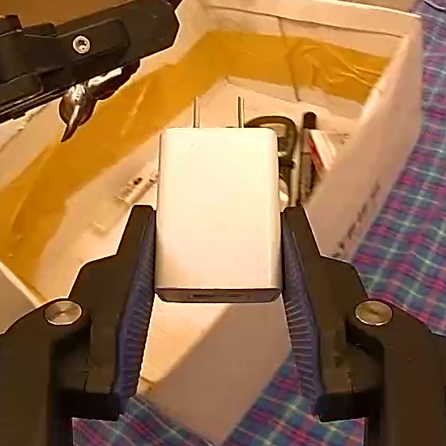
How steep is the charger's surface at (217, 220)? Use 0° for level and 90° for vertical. 23 deg
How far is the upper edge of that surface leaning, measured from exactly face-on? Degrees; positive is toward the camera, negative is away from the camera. -15
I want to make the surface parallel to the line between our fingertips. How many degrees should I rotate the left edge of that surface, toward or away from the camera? turn it 6 deg toward the camera
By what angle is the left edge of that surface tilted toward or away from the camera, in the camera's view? 6 deg away
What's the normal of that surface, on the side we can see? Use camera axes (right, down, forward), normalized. x=-0.09, y=-0.25, z=-0.97
